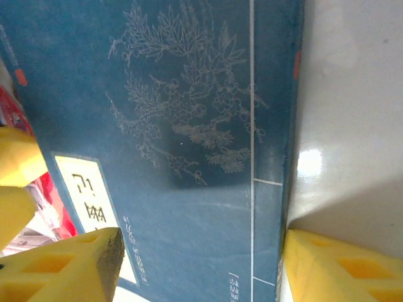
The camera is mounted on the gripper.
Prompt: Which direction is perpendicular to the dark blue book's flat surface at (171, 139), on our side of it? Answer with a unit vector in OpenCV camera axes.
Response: [-0.46, 0.44, -0.77]

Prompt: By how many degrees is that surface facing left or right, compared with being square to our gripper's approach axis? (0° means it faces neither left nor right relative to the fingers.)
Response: 27° left

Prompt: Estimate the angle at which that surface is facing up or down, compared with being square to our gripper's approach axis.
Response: 3° down

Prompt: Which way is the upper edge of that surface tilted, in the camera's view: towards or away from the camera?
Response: Towards

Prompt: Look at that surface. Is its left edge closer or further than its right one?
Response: Further

